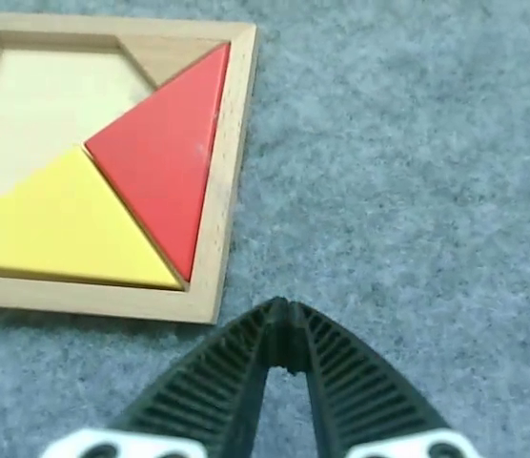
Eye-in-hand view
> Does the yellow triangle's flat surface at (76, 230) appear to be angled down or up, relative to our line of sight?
Up
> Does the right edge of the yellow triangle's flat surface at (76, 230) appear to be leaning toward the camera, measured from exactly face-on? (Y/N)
Y
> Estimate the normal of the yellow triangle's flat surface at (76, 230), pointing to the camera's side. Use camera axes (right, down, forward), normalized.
x=-0.14, y=-0.27, z=-0.95
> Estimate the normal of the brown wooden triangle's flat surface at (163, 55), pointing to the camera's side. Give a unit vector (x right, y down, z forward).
x=-0.14, y=-0.30, z=-0.94
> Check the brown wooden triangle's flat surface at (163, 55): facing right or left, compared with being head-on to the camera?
Left
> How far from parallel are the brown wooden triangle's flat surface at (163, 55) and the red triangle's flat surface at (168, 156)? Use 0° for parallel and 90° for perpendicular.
2 degrees
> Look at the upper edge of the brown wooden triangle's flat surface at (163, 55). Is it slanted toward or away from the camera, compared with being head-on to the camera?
Away from the camera
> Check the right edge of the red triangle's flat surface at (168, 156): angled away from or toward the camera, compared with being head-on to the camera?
Toward the camera
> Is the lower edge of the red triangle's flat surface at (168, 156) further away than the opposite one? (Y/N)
N
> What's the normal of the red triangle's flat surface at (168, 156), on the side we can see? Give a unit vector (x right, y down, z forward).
x=-0.13, y=-0.28, z=-0.95
